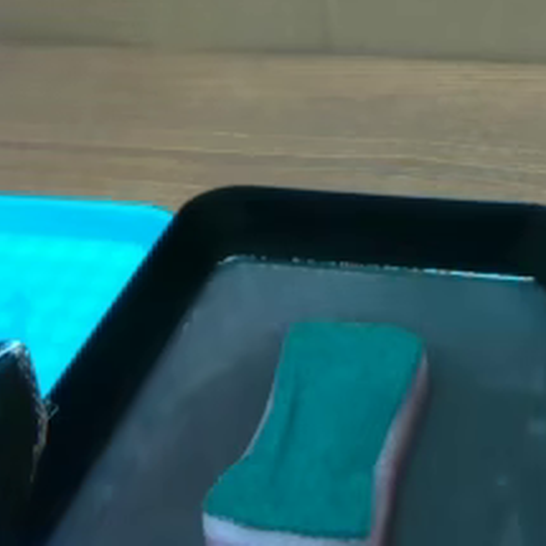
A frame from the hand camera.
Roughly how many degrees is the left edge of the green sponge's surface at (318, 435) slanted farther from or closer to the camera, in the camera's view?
6 deg farther from the camera
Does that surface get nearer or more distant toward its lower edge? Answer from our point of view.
nearer
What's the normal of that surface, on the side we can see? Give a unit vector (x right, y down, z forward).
x=-0.09, y=-0.79, z=-0.61
